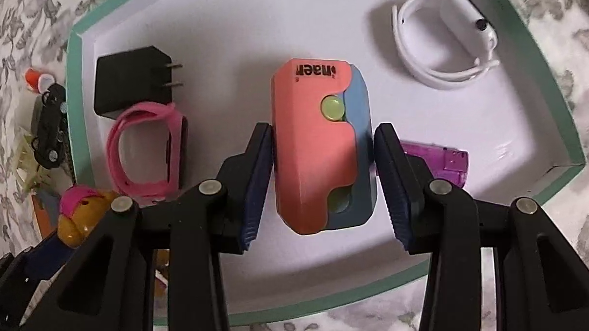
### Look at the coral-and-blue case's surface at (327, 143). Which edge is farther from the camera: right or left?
the right edge

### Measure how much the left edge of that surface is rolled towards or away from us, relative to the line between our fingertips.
11° towards us

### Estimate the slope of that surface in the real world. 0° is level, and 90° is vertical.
19°

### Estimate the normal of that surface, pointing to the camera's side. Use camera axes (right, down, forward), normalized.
[0.11, -0.01, -0.99]

